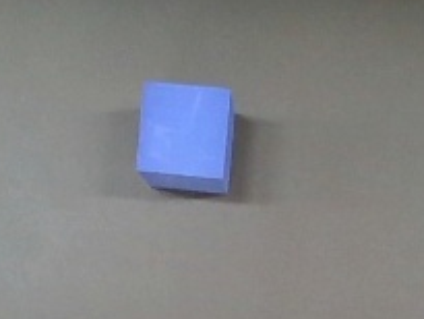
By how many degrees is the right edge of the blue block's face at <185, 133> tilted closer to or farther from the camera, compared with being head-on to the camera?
closer to the camera by 3°
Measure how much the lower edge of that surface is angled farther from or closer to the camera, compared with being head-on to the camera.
closer to the camera by 9°
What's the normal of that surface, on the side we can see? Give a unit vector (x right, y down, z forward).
[-0.03, -0.13, -0.99]
